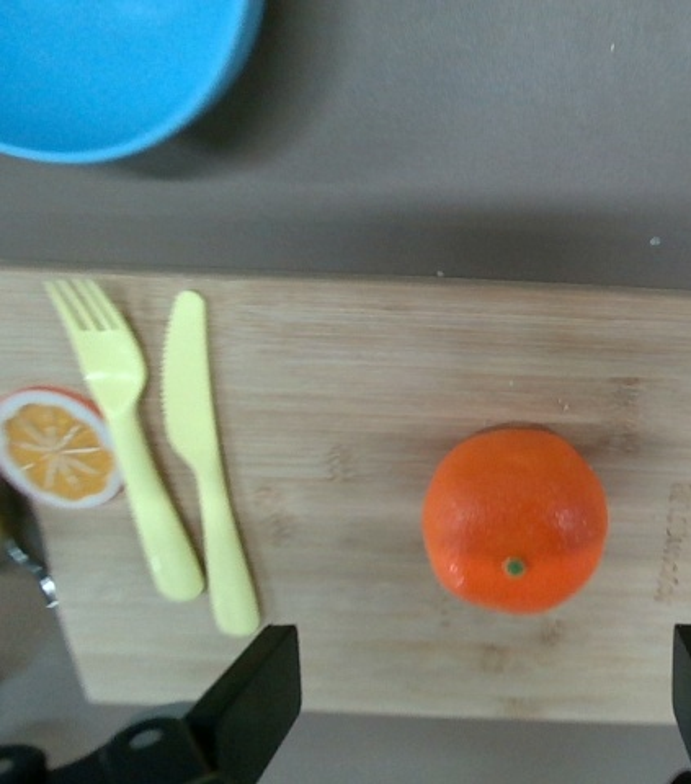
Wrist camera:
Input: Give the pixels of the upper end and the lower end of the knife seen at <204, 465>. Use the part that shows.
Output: <167, 292> and <242, 638>
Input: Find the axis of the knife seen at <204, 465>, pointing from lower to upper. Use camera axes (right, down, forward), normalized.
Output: x=-0.10, y=-0.93, z=-0.36
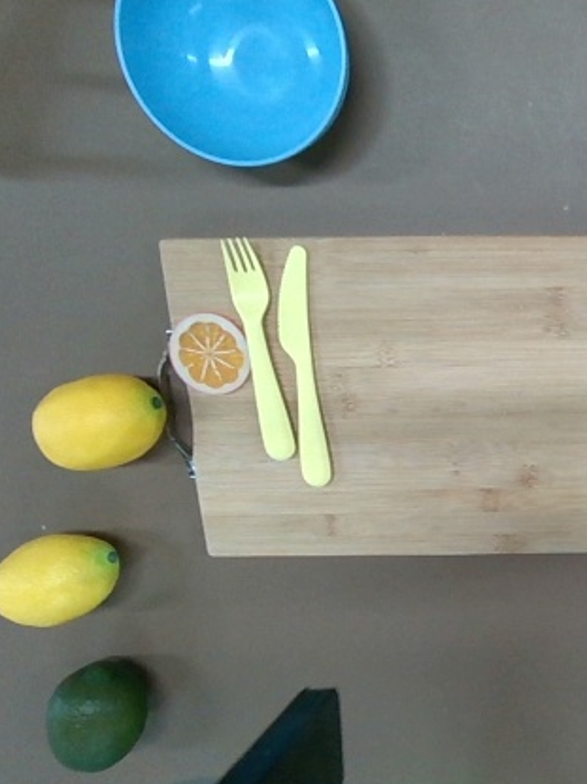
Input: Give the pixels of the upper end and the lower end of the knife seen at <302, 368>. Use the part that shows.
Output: <286, 246> and <319, 486>
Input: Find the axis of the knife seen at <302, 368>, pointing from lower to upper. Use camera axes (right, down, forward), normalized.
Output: x=-0.12, y=-0.98, z=-0.18
